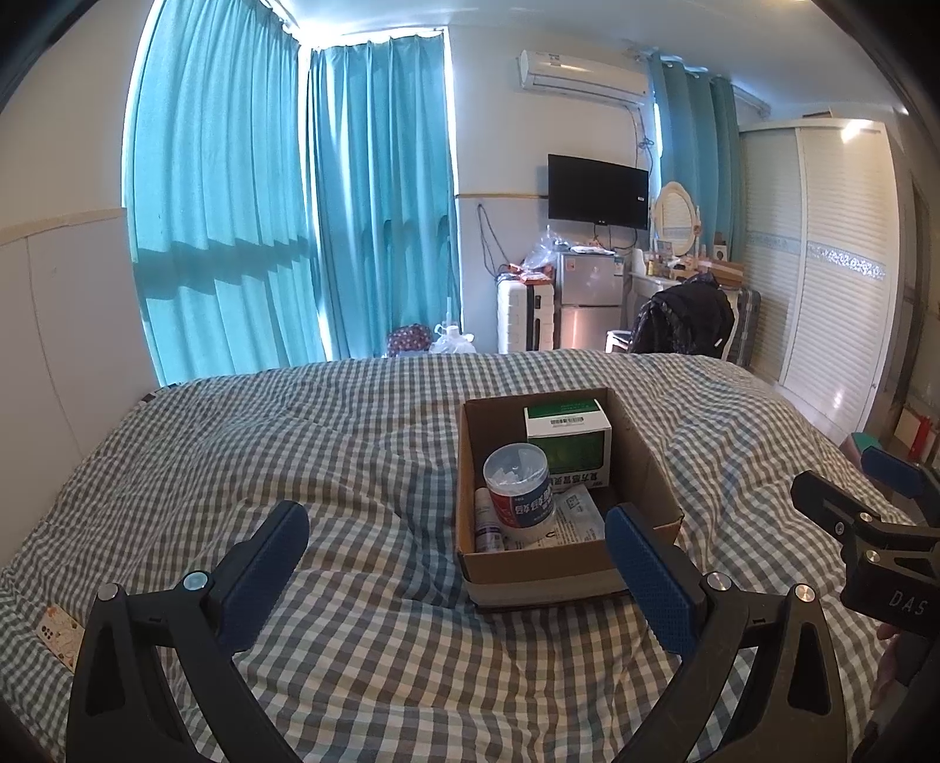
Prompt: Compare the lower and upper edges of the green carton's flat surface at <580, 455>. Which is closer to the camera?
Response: upper

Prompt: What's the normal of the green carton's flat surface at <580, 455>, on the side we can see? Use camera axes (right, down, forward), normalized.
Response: x=-0.08, y=0.34, z=-0.94

